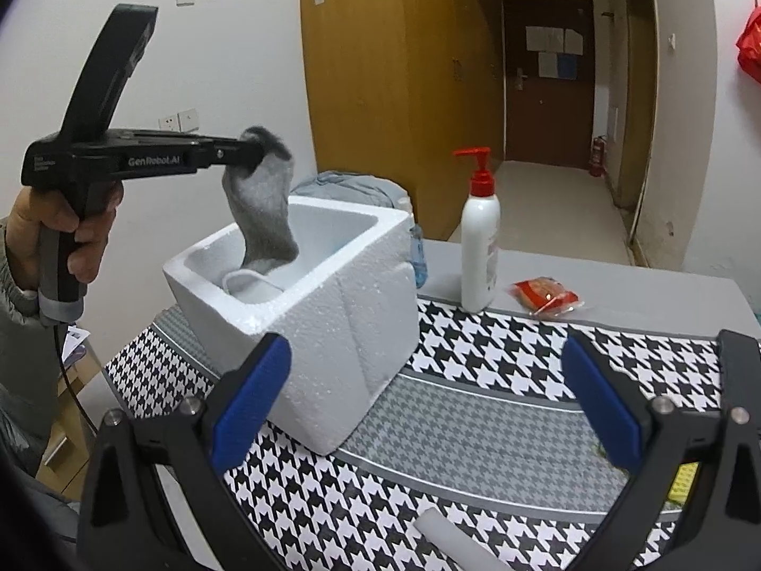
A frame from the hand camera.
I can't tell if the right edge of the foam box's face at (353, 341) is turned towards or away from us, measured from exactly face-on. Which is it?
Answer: Away from us.
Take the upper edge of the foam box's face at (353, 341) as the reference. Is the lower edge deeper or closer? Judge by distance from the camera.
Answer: Deeper.
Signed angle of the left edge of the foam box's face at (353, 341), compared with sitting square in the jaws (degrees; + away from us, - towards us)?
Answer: -62
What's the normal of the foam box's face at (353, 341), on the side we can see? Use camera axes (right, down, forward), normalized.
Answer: (0.82, 0.24, -0.52)
